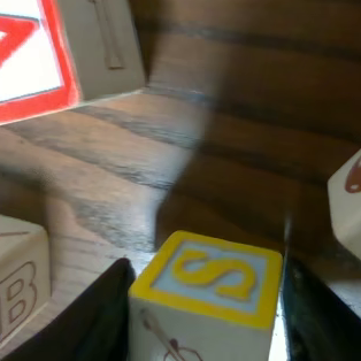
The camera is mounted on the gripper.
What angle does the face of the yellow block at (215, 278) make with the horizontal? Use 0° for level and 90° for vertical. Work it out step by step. Normal (right, down, forward): (0.07, -0.91, -0.40)
Up: (-0.33, 0.32, -0.89)
Result: 88°
